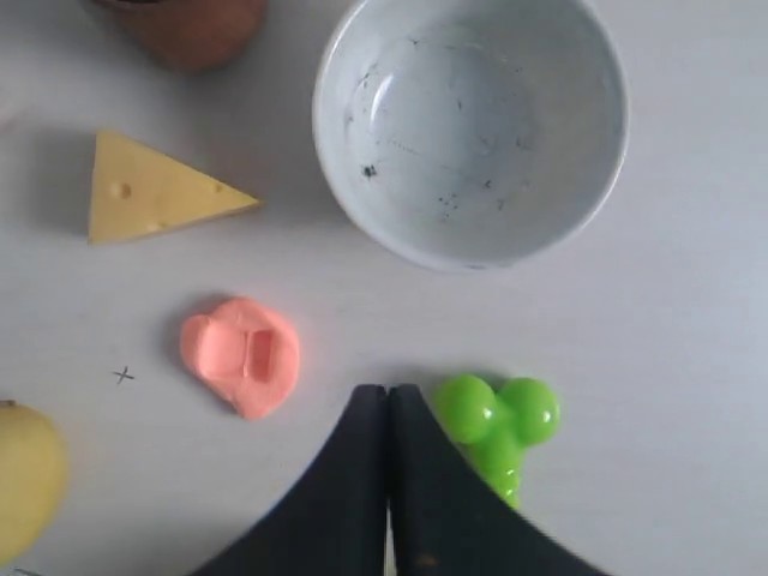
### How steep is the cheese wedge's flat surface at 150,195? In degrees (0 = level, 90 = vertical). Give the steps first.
Normal (right, down, forward): [0.13, 0.13, -0.98]
Up: [0.08, 0.07, -0.99]
Result: 5 deg

